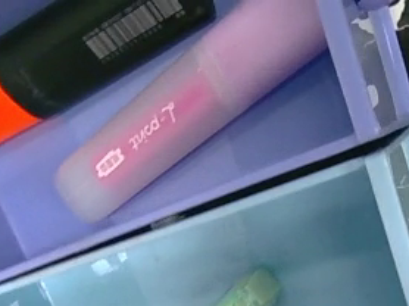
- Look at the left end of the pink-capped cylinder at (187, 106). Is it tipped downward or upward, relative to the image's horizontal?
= down
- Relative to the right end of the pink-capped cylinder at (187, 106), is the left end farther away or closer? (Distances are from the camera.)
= farther away
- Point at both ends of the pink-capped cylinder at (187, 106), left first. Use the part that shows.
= (68, 205) and (316, 1)
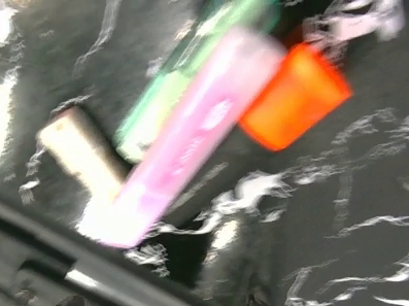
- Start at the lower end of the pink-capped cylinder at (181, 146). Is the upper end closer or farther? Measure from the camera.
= closer
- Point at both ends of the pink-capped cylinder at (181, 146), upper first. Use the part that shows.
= (263, 29) and (110, 248)
